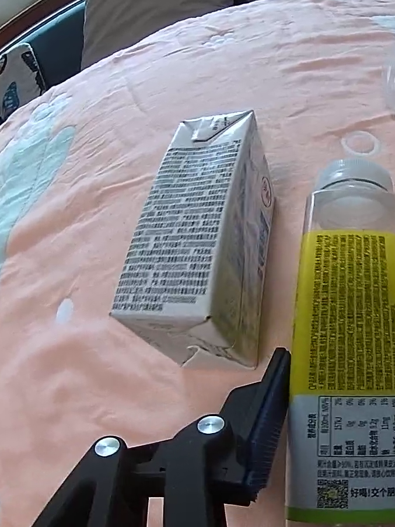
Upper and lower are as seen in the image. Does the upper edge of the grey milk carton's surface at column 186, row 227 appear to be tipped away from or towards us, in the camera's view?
away from us
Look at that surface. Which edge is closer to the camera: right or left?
the right edge
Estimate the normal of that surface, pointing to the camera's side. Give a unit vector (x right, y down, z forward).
x=-0.34, y=-0.53, z=-0.78
